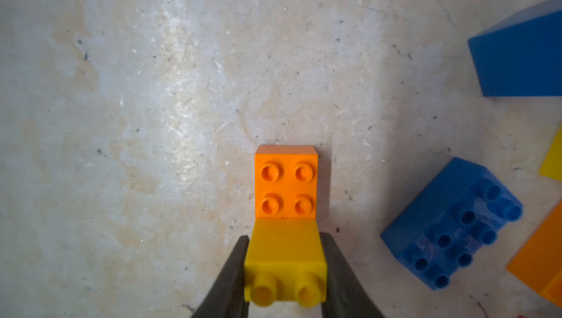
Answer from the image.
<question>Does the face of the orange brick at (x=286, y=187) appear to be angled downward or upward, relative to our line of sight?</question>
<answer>Down.</answer>
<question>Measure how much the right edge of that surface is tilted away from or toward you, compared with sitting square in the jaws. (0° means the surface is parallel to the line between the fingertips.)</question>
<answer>1 deg away.</answer>
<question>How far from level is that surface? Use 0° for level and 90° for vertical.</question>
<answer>7 deg.</answer>
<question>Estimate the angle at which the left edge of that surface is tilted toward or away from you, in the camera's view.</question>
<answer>2 deg toward.</answer>
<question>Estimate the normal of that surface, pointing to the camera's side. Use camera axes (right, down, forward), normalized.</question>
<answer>x=0.01, y=0.17, z=-0.99</answer>
